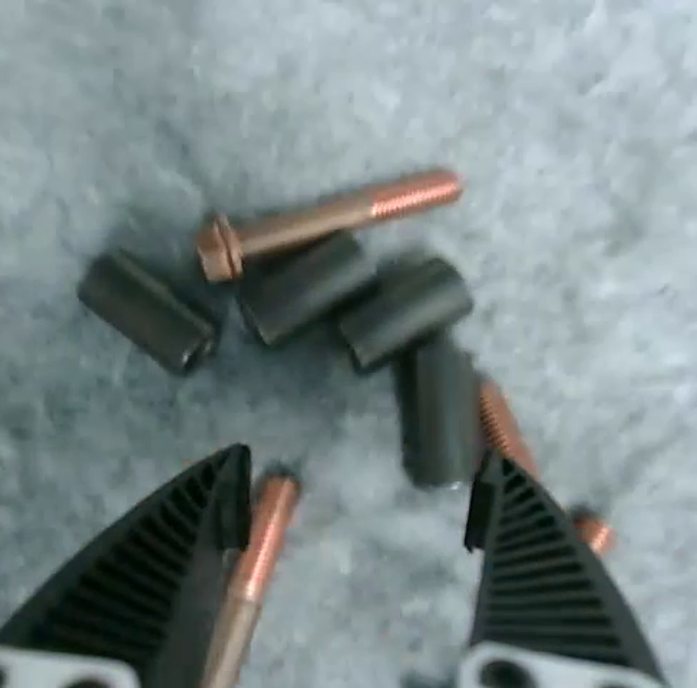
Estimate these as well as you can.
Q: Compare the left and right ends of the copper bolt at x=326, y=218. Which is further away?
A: the right end
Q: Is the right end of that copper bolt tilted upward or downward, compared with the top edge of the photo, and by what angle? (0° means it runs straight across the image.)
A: upward by 15°
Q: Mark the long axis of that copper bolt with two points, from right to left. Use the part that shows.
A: x=460, y=181 and x=198, y=253
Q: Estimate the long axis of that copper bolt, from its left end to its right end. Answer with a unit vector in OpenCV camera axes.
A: (0.92, -0.29, 0.27)
